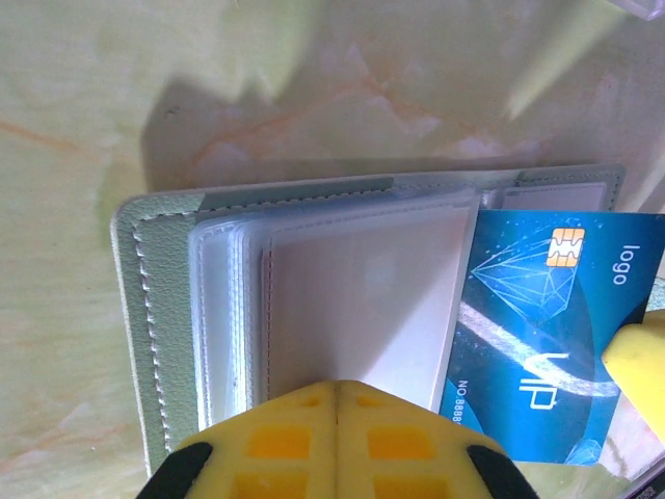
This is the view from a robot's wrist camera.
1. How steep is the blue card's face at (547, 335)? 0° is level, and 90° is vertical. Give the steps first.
Normal (right, down, forward): x=-0.01, y=0.29, z=-0.96
Up: x=0.51, y=0.33, z=-0.79
Result: 31°
